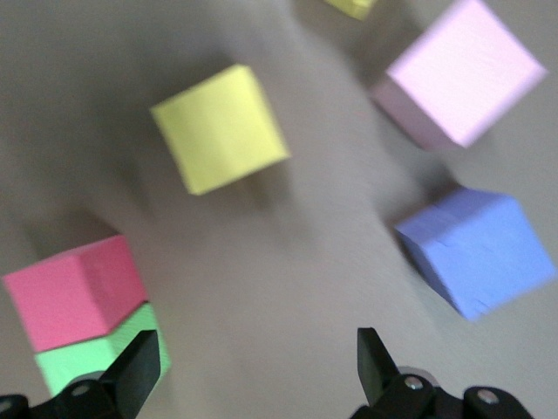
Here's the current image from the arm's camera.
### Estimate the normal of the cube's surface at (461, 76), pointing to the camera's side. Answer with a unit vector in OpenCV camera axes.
x=-0.07, y=0.15, z=-0.99

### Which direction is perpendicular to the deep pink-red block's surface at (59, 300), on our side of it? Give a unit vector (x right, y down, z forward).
x=-0.08, y=0.18, z=-0.98

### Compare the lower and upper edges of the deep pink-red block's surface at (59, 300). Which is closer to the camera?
upper

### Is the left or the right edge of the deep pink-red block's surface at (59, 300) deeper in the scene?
left

